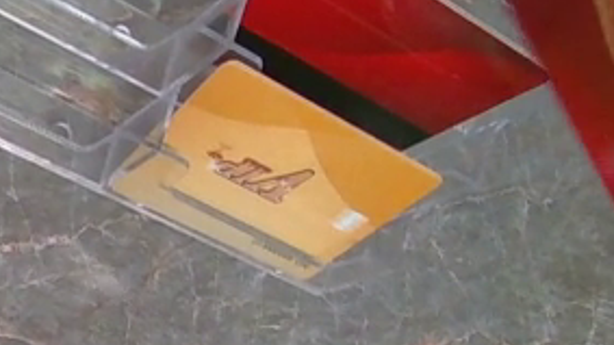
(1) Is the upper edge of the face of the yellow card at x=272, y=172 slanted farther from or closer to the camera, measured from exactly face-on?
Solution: closer to the camera
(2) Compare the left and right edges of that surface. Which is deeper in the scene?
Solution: the right edge
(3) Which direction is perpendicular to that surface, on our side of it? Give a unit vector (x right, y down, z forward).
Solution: (0.18, 0.68, -0.71)
